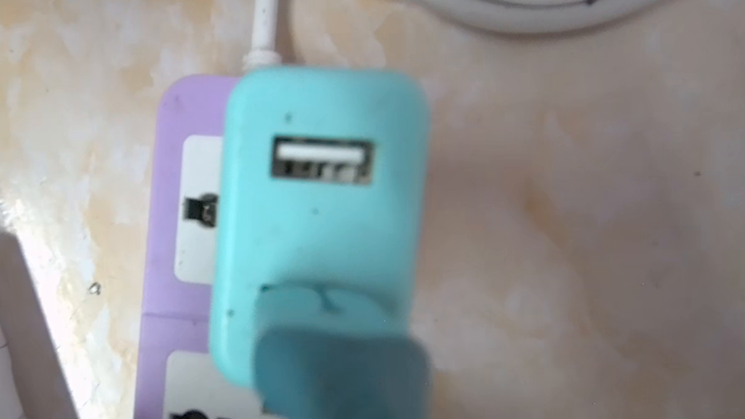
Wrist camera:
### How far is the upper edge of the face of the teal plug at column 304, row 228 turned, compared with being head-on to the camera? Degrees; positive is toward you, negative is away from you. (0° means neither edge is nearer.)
0

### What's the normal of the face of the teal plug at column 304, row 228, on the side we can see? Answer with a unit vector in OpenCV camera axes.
(0.22, -0.05, -0.97)

